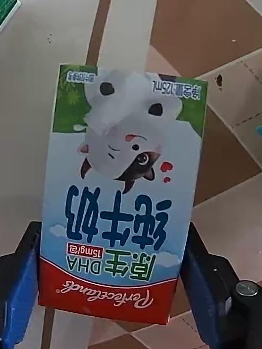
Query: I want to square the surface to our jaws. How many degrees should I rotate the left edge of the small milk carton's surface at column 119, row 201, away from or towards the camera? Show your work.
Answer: Normal (right, down, forward): [-0.01, 0.15, -0.99]
Line between the fingertips: [1.00, 0.00, 0.07]
Result: Turn it towards the camera by 5°
